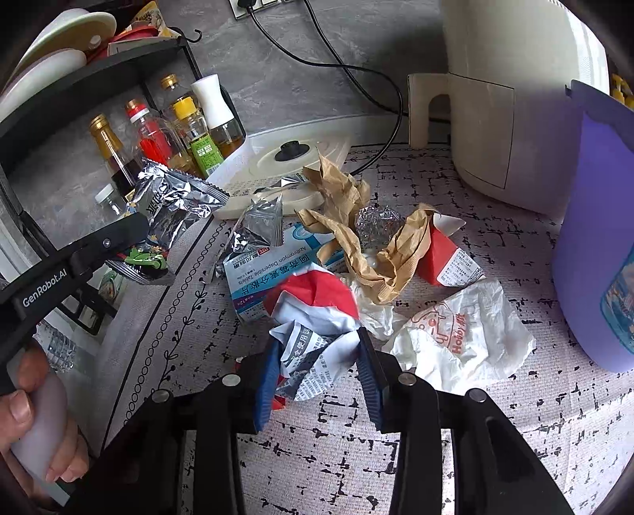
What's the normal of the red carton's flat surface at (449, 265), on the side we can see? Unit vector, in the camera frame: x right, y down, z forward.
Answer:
(-0.22, 0.22, -0.95)
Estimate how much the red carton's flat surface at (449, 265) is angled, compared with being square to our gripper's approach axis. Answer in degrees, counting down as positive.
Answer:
2
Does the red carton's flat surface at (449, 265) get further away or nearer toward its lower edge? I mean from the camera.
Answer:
Further away
